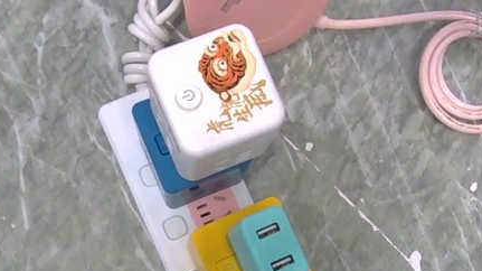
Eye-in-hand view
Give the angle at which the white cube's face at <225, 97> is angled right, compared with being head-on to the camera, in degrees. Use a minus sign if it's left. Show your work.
Normal (right, down, forward): [0.13, -0.32, -0.94]
Result: 6
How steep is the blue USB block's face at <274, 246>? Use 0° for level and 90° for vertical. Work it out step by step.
Normal (right, down, forward): [0.14, -0.24, -0.96]
Up: [0.11, -0.31, -0.94]
Result: 4 degrees
